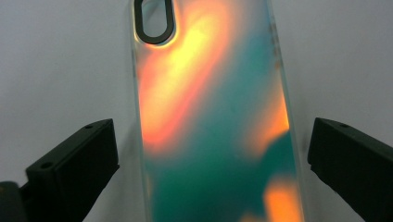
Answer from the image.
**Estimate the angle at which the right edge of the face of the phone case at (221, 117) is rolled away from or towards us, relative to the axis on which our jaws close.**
towards us by 2 deg

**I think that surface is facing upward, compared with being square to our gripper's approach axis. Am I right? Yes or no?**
yes

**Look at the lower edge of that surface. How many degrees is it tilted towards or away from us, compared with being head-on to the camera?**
towards us by 5 deg

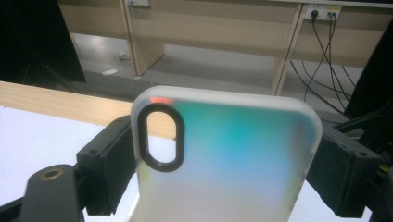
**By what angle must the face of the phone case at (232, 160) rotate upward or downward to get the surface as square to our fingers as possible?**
turn it upward by 7 deg

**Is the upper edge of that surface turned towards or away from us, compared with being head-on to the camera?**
towards us

